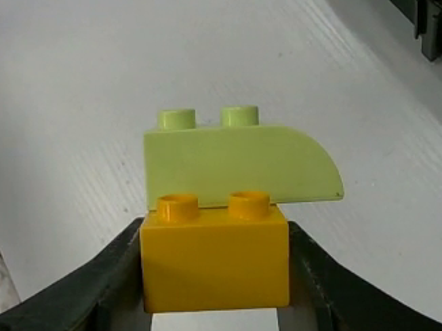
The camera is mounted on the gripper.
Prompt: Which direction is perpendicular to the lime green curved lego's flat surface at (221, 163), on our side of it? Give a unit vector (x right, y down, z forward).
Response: (-0.02, 0.01, -1.00)

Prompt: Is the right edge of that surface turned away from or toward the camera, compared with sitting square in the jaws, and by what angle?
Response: 1 degree toward

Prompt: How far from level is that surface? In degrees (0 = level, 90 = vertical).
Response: 21 degrees

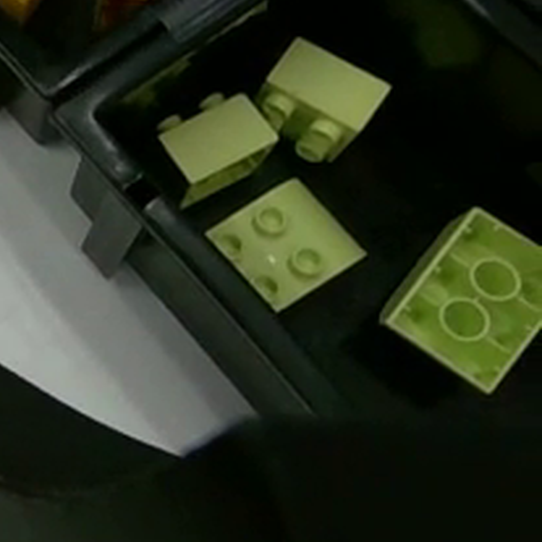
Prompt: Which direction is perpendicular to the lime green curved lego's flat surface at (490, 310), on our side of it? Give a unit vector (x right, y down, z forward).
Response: (0.21, -0.25, -0.95)

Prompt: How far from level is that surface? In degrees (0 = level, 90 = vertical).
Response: 2 degrees

